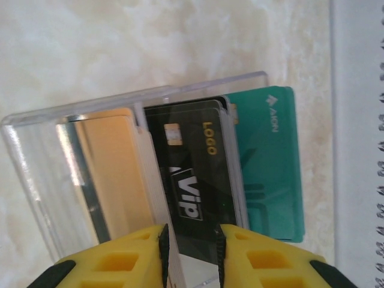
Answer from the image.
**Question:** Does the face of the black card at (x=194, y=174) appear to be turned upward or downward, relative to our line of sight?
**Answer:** downward

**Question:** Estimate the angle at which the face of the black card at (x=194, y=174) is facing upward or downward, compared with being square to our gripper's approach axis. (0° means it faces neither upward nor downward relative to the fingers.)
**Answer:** 5 degrees upward

